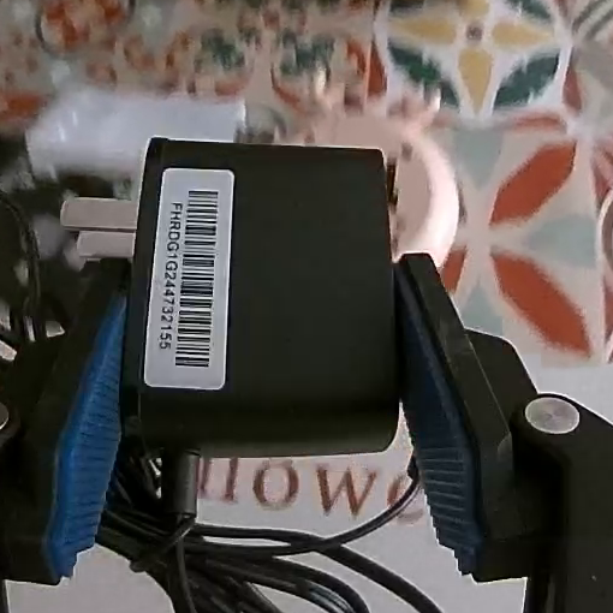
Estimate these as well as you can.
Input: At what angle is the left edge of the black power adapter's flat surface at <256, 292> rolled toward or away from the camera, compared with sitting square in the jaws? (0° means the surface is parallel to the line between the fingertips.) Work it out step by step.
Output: Normal (right, down, forward): [0.09, -0.37, -0.93]
Line between the fingertips: [1.00, -0.01, 0.06]
Result: 2 degrees toward.
